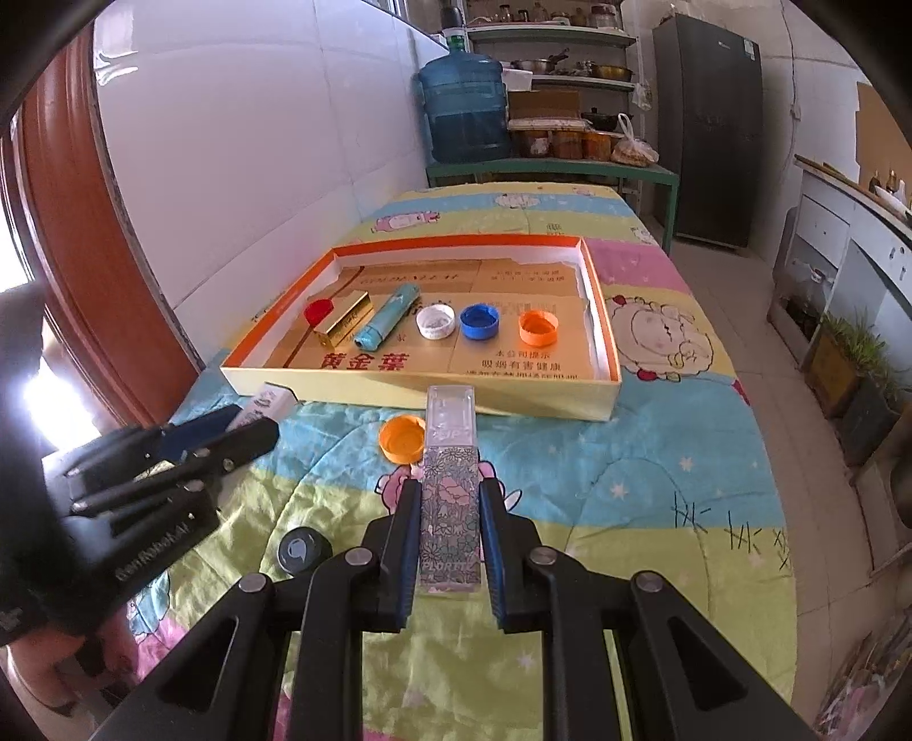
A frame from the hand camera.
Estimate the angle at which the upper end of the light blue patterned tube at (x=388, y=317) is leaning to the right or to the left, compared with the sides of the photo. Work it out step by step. Ends: upper (x=415, y=284); lower (x=361, y=350)
Result: To the right by 39°.
